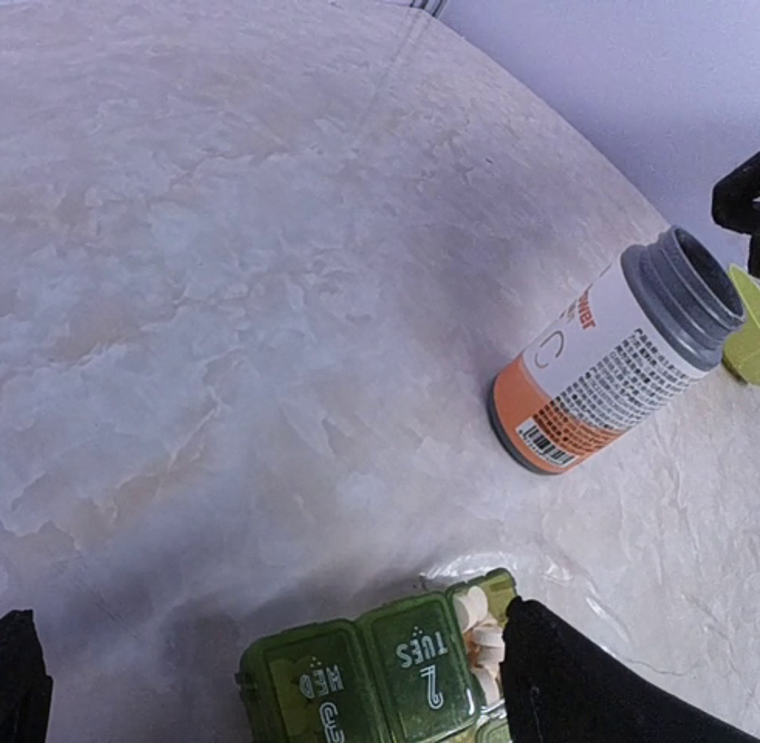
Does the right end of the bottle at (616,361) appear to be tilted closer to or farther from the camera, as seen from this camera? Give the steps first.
Ends: right (719,264); left (508,451)
Axis, left to right (right, down, forward): [0.48, -0.57, -0.66]
Result: Closer.
